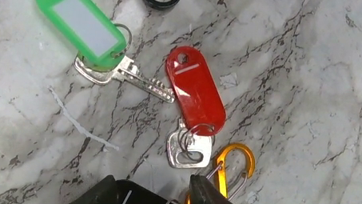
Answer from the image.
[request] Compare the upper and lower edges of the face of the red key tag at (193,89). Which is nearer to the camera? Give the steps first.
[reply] Normal (right, down, forward): [0.25, -0.17, -0.95]
Result: Lower.
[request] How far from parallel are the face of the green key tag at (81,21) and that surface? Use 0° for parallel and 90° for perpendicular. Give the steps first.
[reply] Normal (right, down, forward): [0.39, -0.30, -0.87]
Other normal: [0.25, -0.17, -0.95]
Result: 12°.
